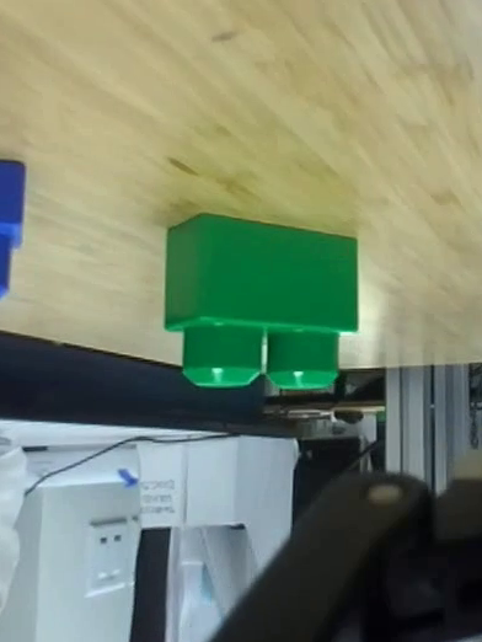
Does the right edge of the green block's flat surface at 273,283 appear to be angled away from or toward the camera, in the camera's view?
away

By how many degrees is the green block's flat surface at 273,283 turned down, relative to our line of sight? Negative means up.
-8

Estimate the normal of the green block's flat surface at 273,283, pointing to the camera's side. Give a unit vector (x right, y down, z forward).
[0.40, -0.09, -0.91]

